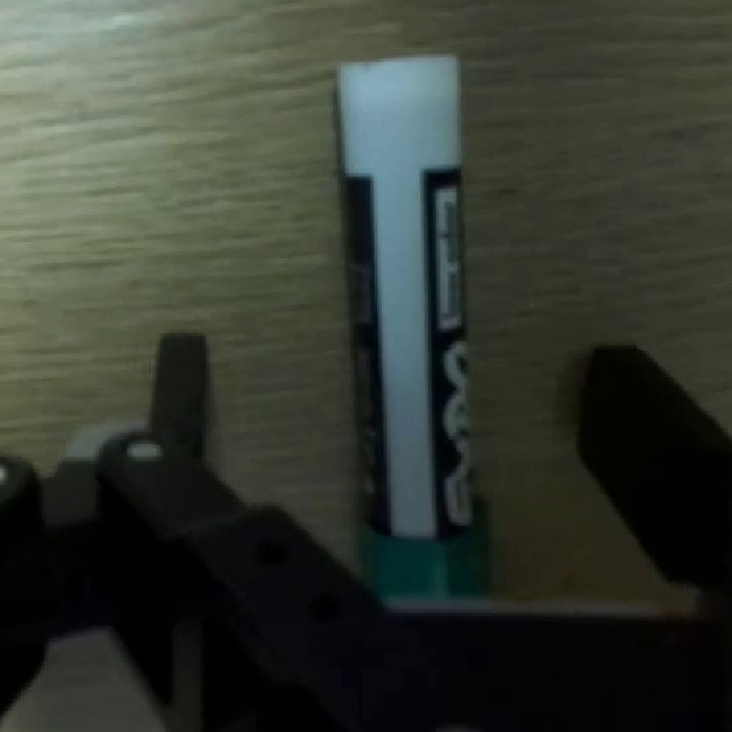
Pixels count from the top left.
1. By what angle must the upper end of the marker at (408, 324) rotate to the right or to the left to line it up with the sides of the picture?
turn it 4 degrees to the right
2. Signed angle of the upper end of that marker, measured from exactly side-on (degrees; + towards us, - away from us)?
11
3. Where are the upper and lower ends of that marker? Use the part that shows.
(388, 58) and (429, 596)
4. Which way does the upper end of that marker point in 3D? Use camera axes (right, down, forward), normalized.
[-0.07, -0.97, -0.21]
